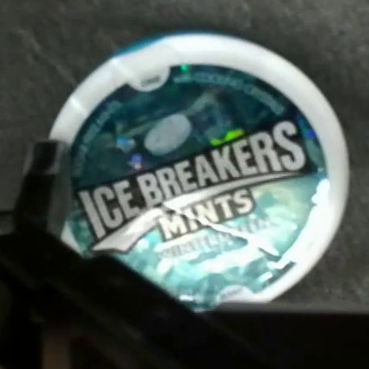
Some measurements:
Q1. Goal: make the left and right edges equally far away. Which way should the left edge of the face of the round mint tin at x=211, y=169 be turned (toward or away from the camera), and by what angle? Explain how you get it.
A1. Normal (right, down, forward): (0.07, 0.37, -0.93)
Result: Turn it away from the camera by 7 degrees.

